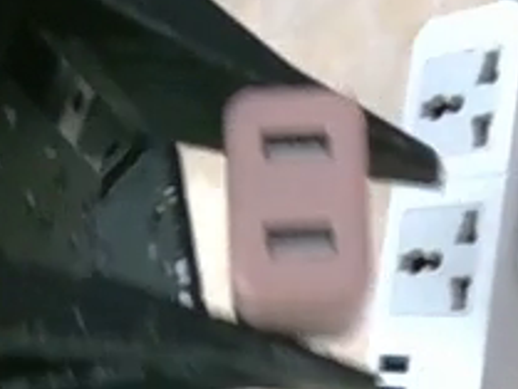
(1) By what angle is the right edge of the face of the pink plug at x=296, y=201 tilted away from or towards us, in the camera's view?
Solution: 6 degrees towards us.
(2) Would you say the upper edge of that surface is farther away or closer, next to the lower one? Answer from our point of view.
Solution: Farther away.
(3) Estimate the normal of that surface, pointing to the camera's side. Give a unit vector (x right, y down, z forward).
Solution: (-0.13, -0.30, -0.94)
